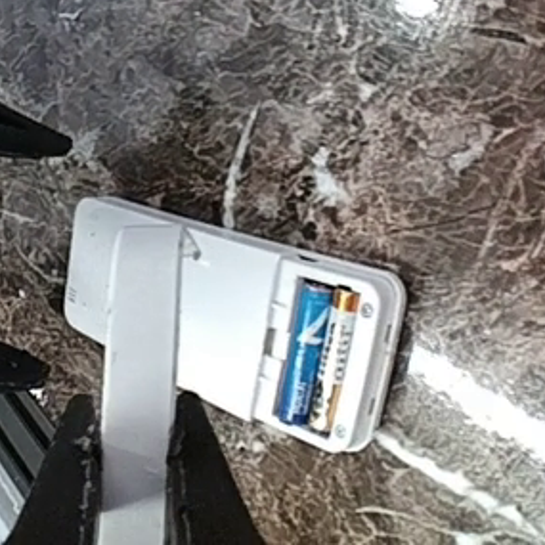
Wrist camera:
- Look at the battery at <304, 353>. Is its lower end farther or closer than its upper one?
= Farther.
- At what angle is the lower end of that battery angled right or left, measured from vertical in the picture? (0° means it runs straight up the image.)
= Left by 11 deg.
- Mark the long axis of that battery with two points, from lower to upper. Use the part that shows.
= <289, 424> and <316, 282>
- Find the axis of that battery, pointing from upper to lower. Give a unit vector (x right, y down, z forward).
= [-0.14, 0.97, 0.21]
